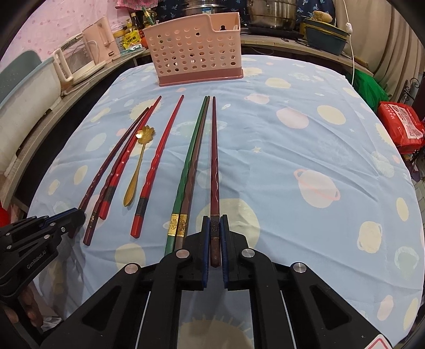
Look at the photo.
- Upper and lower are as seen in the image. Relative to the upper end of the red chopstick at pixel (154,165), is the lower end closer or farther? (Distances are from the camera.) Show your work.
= Ends: lower (134,237); upper (183,95)
Axis, upper to lower (right, down, forward): x=-0.07, y=0.81, z=-0.58
Result: closer
